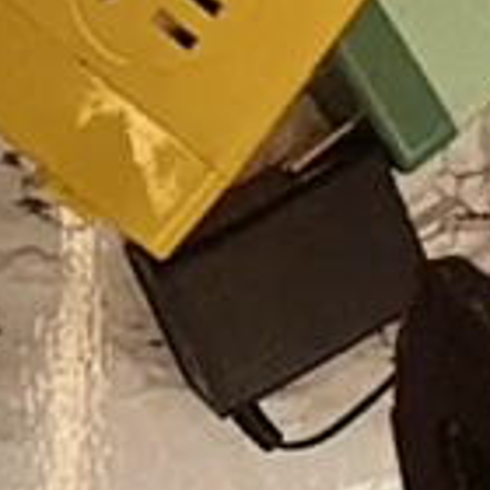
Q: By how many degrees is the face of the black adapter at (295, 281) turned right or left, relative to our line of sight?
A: 22 degrees right
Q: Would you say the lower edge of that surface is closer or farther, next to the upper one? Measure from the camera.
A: Farther
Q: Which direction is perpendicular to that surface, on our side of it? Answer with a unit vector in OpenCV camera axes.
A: (0.32, 0.17, -0.93)
